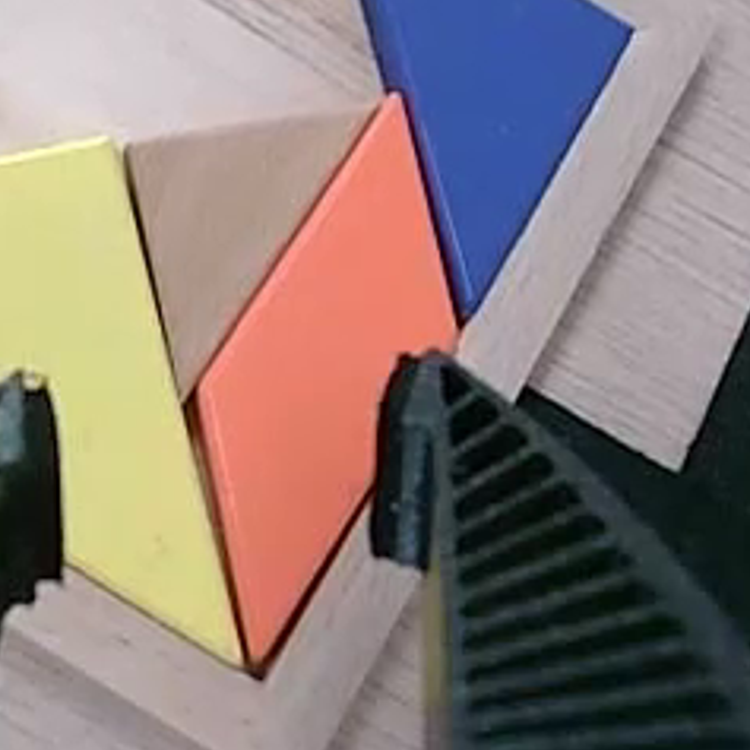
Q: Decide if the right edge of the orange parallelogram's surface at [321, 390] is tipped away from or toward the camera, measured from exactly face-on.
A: away from the camera
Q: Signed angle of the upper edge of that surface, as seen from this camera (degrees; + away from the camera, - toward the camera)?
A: 5
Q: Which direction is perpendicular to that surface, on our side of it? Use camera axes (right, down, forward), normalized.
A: x=0.29, y=-0.09, z=-0.95
